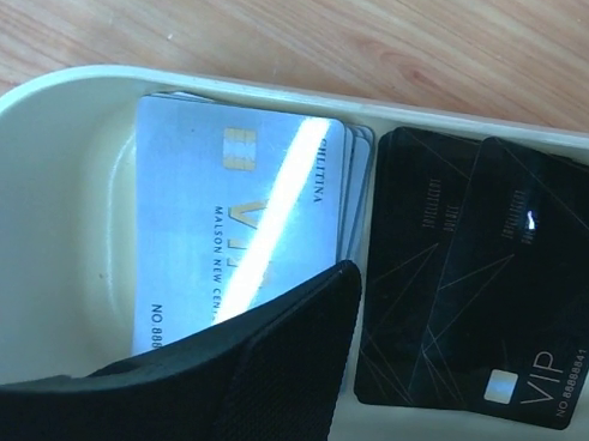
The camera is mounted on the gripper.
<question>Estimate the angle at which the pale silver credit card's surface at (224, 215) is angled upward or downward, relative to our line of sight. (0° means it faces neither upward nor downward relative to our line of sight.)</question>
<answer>12° downward</answer>
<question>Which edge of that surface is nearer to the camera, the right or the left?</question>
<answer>the right edge</answer>
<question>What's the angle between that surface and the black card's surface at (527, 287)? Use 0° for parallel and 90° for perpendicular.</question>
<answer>4°</answer>
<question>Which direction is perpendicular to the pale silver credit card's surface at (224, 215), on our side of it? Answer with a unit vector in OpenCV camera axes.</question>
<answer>[-0.30, 0.20, -0.93]</answer>
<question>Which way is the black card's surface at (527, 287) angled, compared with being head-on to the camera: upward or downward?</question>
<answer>downward</answer>
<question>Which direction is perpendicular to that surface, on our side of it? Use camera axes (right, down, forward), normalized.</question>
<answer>[-0.25, 0.25, -0.94]</answer>
